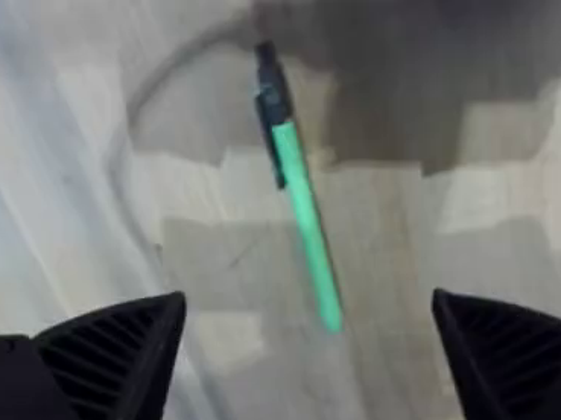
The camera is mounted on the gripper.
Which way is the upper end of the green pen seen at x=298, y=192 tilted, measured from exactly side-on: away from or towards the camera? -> towards the camera
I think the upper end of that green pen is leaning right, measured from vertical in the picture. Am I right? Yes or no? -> no
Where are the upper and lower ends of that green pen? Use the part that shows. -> x=256, y=44 and x=338, y=331
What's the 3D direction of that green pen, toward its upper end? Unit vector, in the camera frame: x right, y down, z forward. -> x=-0.27, y=-0.90, z=-0.34
